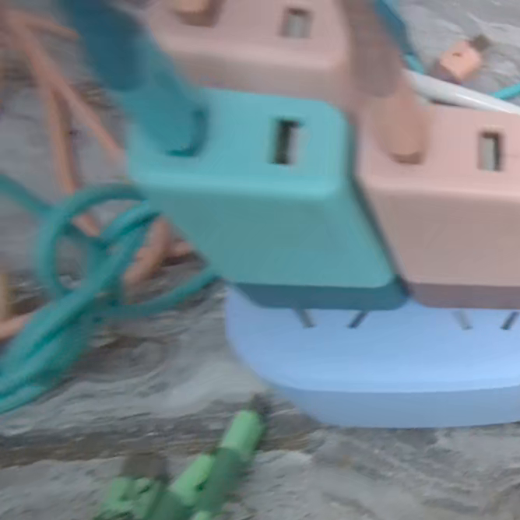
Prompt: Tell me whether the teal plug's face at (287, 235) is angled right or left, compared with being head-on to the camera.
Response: left

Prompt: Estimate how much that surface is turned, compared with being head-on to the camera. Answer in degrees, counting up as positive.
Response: -54

